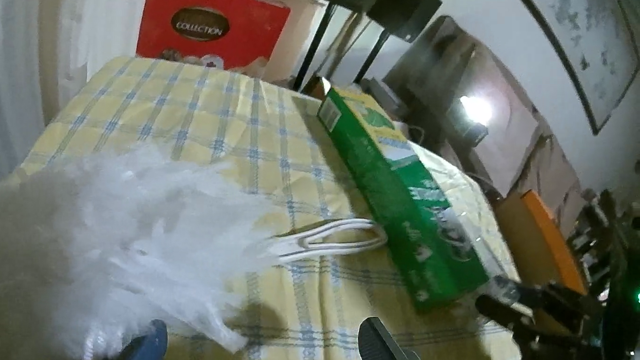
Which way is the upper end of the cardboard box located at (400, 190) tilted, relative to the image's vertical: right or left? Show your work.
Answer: Ends: upper (329, 89); lower (455, 300)
Result: Left.
